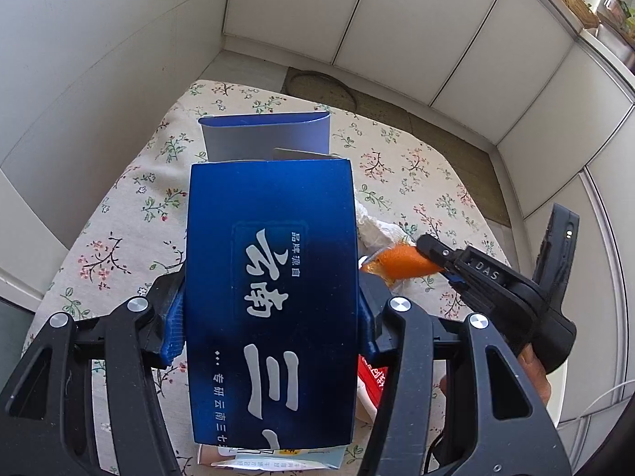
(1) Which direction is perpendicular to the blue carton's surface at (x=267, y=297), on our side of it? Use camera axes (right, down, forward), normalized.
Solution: (0.09, -0.11, -0.99)
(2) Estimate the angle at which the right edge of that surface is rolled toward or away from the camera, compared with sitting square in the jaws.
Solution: toward by 5°
